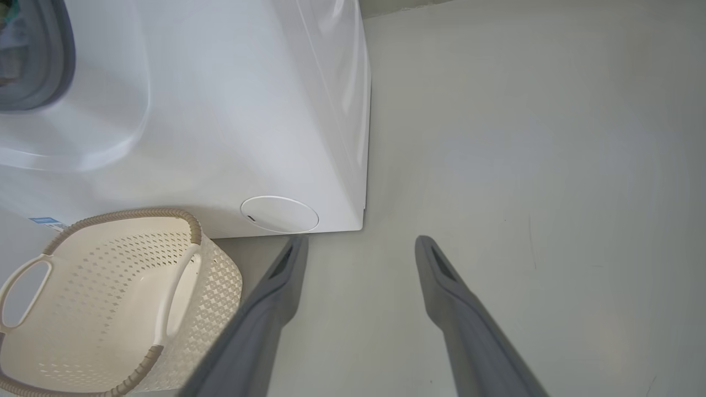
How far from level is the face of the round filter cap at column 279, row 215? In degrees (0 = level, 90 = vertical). 89°
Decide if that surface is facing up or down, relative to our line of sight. down
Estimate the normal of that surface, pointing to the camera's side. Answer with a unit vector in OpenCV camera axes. [-0.06, 0.83, -0.55]
